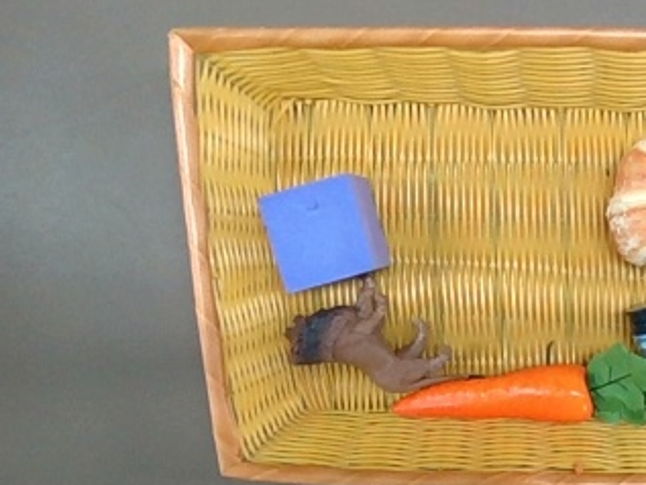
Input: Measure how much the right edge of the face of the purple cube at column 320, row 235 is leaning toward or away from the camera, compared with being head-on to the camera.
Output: toward by 16°
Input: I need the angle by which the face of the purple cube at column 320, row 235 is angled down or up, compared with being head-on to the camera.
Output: up by 2°
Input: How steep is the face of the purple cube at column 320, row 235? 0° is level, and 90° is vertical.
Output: 4°
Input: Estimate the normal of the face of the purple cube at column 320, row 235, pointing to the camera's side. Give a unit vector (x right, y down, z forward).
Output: x=-0.27, y=-0.02, z=-0.96
